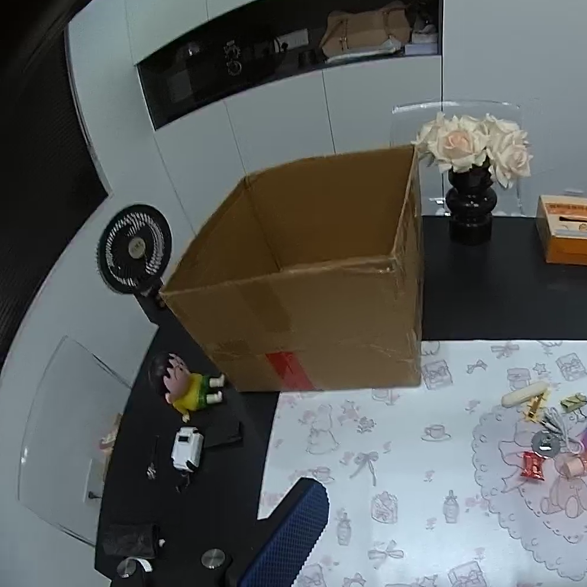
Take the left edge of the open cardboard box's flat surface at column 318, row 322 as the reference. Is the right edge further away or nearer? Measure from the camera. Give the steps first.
Normal (right, down, forward): [-0.23, 0.72, -0.65]
Result: Nearer
